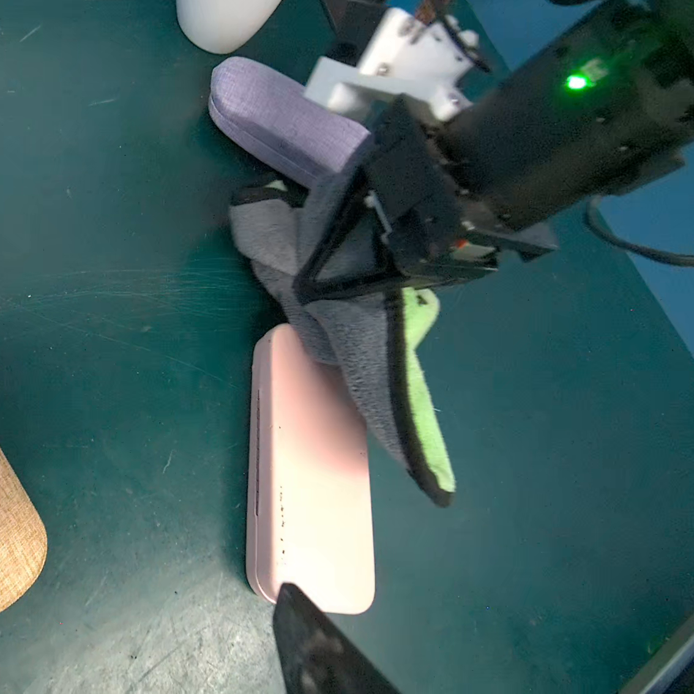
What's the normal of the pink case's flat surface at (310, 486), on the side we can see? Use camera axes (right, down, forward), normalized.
[0.66, -0.23, -0.71]

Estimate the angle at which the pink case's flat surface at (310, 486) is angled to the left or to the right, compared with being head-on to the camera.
Right by 37°.

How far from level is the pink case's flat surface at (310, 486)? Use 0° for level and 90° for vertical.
1°.

